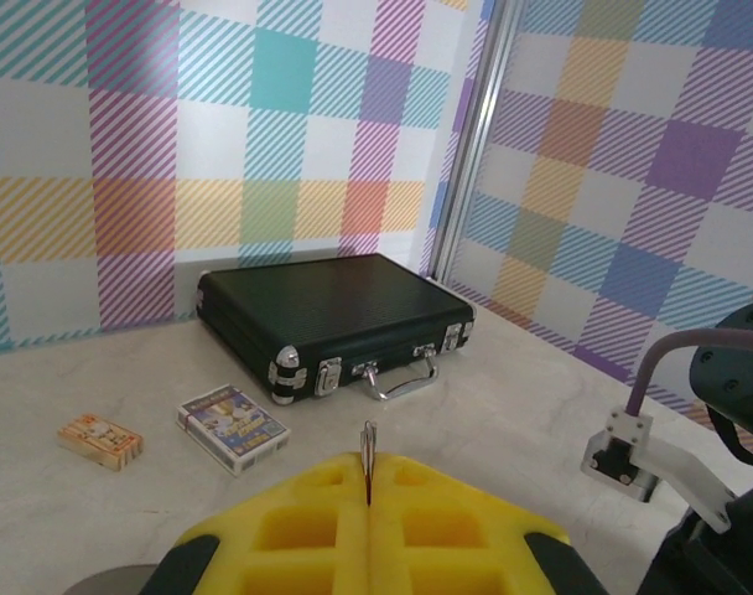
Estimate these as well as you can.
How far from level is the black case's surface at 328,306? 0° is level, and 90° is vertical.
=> 1 deg
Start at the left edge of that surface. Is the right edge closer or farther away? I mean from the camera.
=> farther away
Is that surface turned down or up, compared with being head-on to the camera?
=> up
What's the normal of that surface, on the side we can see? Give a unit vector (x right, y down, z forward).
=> [0.20, -0.89, -0.40]
